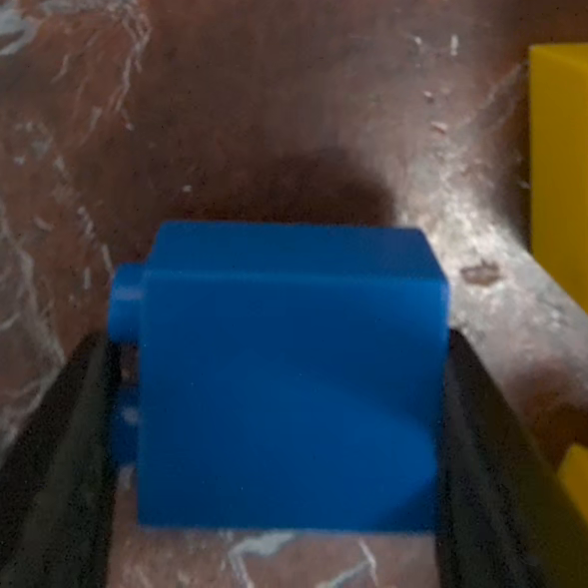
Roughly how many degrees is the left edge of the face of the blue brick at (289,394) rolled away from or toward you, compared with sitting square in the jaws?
0°.
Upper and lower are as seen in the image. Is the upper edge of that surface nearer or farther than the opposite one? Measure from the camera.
Nearer.
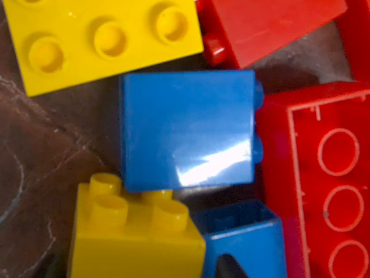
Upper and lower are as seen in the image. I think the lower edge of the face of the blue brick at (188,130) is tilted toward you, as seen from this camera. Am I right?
No.
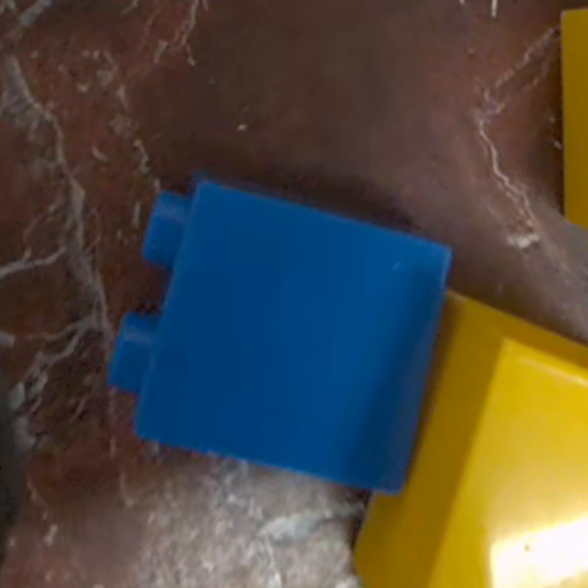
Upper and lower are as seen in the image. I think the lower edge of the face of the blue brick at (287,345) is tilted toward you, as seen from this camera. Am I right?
No.
